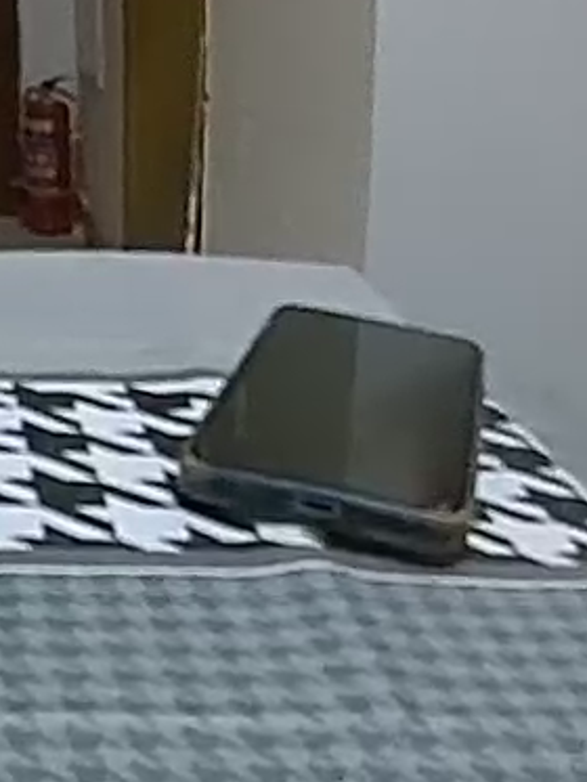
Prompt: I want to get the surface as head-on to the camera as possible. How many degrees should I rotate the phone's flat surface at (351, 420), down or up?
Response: Turn it 68 deg down

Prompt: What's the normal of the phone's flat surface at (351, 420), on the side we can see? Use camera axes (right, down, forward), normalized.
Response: x=0.10, y=-0.93, z=-0.35

